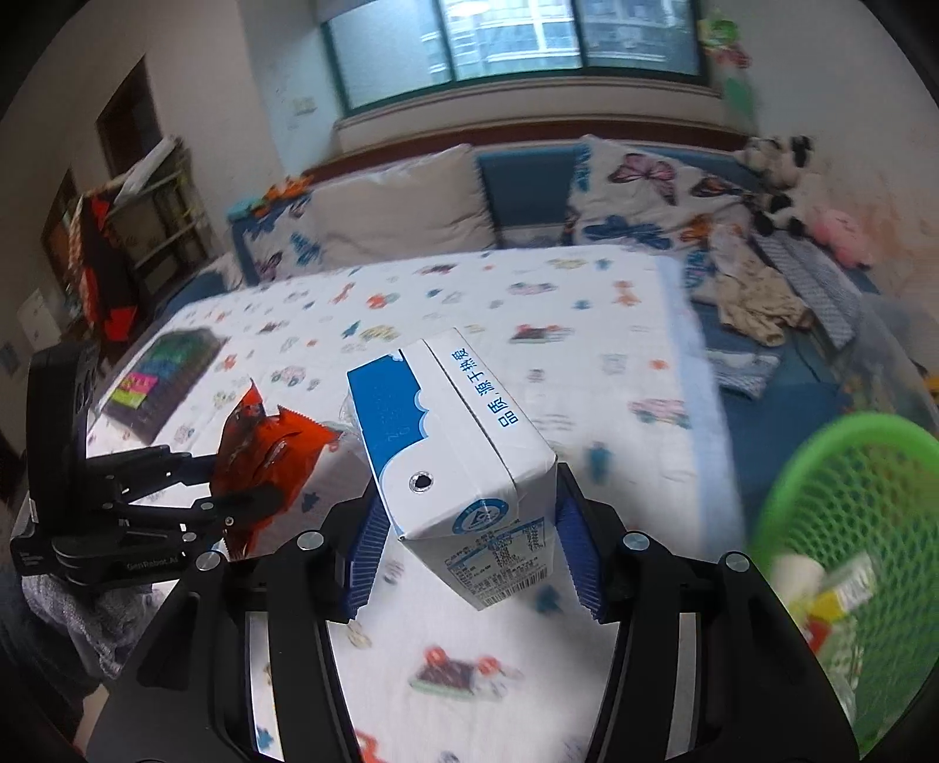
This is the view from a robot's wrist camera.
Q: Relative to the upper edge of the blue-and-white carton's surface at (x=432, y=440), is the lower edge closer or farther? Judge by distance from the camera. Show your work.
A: Normal (right, down, forward): x=-0.16, y=-0.69, z=-0.71
Result: Closer.
